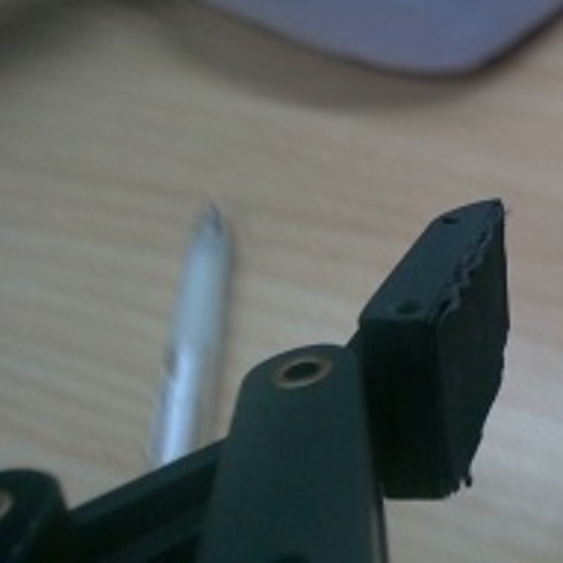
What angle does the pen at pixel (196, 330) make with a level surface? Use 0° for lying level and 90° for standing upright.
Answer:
1°
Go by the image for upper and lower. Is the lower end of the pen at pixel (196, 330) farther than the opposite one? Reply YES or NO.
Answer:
NO
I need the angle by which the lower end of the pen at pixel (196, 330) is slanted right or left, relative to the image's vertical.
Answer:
9° left
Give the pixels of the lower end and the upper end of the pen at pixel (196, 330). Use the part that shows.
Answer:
(175, 465) and (215, 205)
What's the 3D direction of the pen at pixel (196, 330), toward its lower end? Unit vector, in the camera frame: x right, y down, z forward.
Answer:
x=-0.02, y=0.80, z=-0.60
